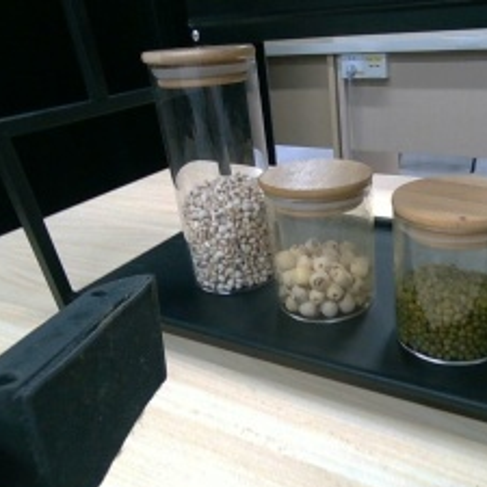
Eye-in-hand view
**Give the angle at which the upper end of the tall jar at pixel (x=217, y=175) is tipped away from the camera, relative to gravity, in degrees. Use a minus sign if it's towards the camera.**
-2

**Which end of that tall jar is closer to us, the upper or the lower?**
upper

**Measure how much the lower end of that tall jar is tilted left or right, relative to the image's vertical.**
7° right

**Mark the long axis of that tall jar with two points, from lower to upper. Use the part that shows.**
(x=232, y=293) and (x=201, y=46)

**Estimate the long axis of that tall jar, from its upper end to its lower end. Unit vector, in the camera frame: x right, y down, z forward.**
[0.09, 0.90, 0.43]

